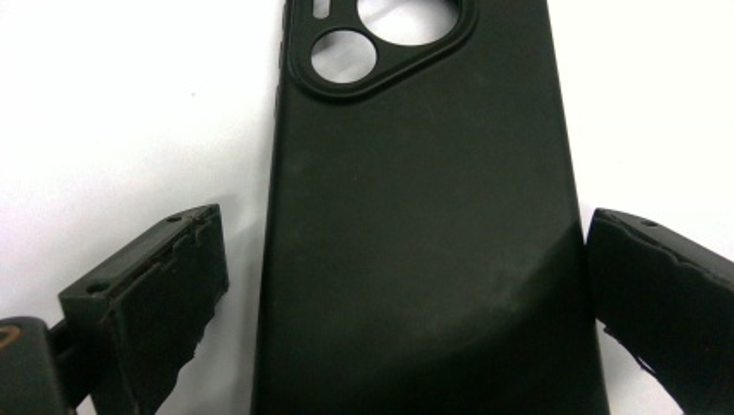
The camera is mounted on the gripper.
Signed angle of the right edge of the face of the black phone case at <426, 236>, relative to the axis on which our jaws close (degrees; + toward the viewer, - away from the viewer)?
1

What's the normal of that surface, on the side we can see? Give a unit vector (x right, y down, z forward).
(-0.01, -0.21, -0.98)

